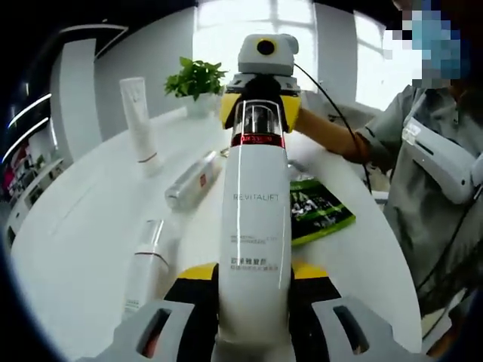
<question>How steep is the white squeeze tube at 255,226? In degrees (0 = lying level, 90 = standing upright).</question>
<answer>34 degrees</answer>
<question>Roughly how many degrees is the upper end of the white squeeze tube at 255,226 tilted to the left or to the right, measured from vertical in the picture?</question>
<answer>1 degree right</answer>
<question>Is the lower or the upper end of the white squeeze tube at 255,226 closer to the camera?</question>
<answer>lower</answer>
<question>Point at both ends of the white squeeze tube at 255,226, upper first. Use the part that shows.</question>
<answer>256,100 and 250,349</answer>
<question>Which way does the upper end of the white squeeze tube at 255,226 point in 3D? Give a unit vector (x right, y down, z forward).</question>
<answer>[0.05, -0.92, 0.39]</answer>
